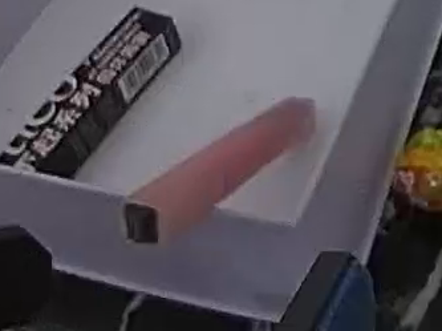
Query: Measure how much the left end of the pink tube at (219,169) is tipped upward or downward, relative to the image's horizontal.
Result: down by 36 degrees
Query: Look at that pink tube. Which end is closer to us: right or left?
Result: left
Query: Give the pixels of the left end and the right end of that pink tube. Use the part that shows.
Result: (127,237) and (313,103)
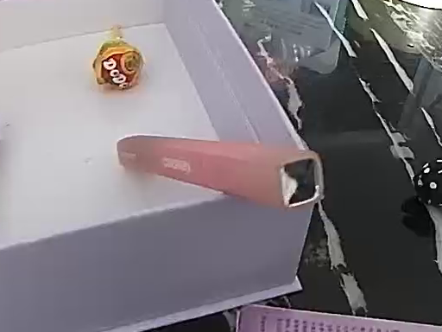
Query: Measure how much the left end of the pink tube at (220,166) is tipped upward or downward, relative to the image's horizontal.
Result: up by 11 degrees
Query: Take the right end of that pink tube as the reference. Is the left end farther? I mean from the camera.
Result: yes
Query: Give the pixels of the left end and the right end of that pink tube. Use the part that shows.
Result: (116,148) and (323,187)
